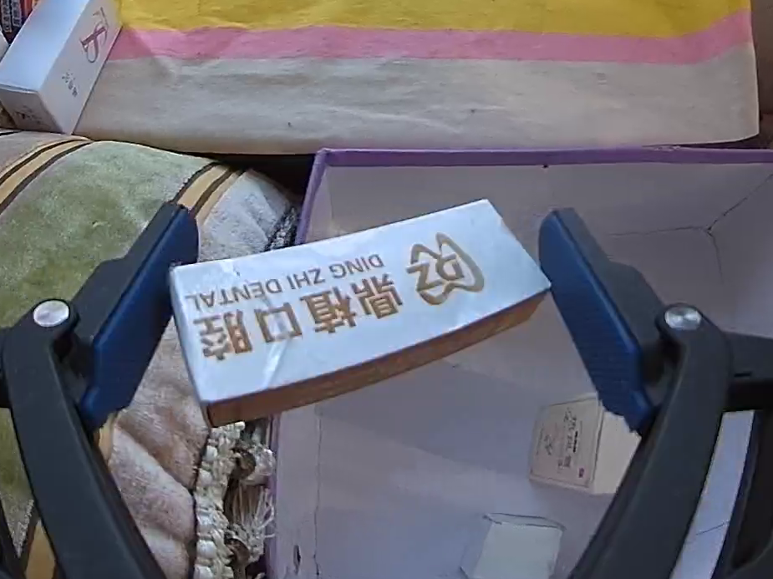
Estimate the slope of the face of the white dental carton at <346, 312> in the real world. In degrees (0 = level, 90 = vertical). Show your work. Normal (right, down, forward): x=0.22, y=-0.53, z=-0.82
Up: x=0.07, y=-0.27, z=-0.96
Result: 19 degrees
